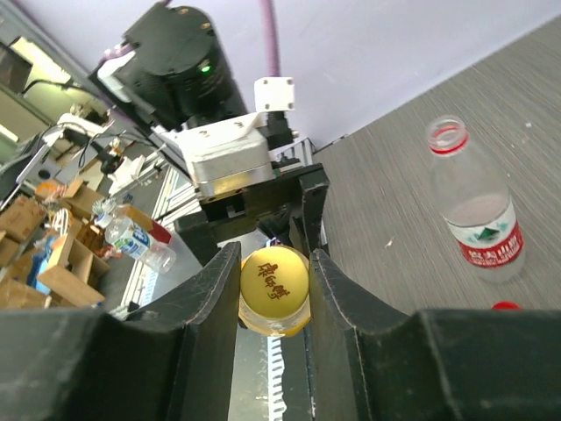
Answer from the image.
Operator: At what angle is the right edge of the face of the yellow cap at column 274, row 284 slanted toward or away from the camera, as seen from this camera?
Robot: 1° toward the camera
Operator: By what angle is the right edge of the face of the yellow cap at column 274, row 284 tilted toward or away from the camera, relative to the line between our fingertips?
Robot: 0°
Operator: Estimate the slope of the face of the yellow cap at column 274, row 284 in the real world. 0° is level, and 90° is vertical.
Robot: 44°
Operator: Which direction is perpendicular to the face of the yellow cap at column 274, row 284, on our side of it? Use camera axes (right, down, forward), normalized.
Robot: [0.00, -0.22, -0.98]
